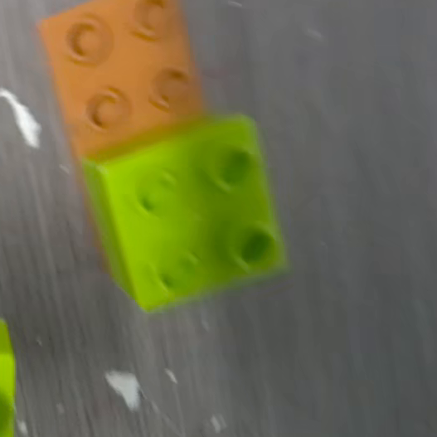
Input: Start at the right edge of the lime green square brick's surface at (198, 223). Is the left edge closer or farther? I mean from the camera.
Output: Closer
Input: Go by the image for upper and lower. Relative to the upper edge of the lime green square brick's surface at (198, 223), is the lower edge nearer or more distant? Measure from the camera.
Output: More distant
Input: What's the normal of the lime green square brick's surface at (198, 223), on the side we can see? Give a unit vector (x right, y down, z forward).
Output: (0.38, 0.15, -0.91)
